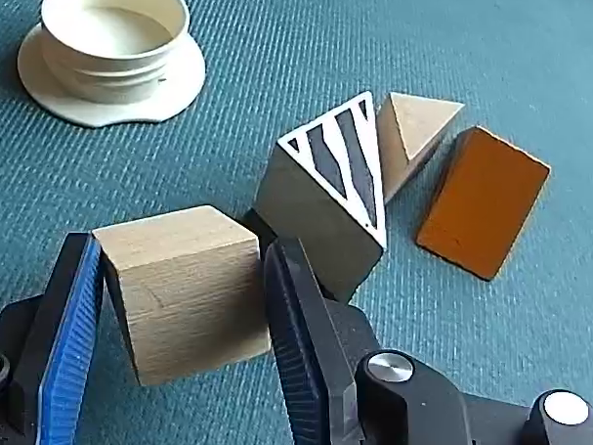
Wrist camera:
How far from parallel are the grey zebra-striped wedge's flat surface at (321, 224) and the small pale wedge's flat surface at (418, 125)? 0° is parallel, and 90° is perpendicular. 87°
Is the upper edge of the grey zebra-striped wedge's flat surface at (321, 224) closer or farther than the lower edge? closer
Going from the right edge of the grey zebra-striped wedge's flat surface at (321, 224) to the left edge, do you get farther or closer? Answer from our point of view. farther
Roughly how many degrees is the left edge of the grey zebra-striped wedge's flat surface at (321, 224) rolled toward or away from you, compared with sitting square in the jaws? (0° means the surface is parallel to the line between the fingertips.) 54° away
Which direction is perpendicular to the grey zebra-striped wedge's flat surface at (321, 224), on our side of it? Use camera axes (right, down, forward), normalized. [-0.70, 0.42, -0.58]
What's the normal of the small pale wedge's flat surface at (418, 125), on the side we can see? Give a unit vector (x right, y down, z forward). [0.27, -0.53, -0.80]
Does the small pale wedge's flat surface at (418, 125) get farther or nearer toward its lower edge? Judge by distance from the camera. nearer
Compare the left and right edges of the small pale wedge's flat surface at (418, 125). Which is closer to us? left
